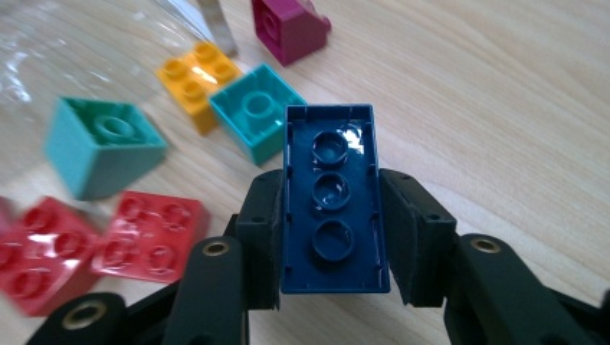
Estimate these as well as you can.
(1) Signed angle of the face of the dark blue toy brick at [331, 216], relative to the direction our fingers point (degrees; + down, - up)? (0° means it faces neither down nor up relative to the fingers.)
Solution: -42
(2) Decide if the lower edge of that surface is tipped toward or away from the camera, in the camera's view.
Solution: toward
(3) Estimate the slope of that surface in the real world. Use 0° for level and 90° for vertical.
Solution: 2 degrees
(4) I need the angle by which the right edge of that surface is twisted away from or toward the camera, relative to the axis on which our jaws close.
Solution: 1 degree toward
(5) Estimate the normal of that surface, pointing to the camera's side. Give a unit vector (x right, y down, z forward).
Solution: [0.00, -0.40, -0.91]
